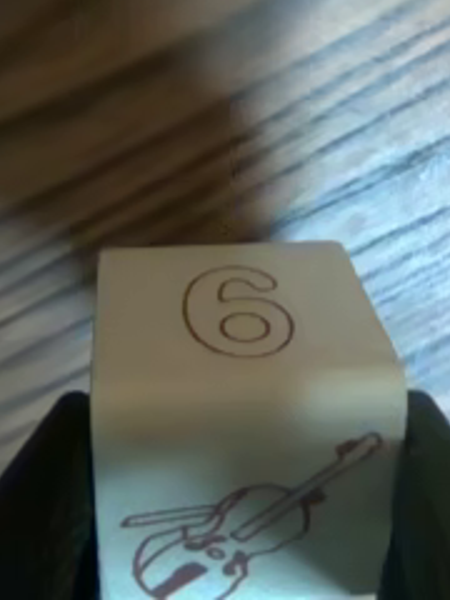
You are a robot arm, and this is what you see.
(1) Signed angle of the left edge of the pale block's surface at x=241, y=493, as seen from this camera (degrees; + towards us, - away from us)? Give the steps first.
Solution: Normal (right, down, forward): [0.10, 0.47, -0.88]
Result: 9
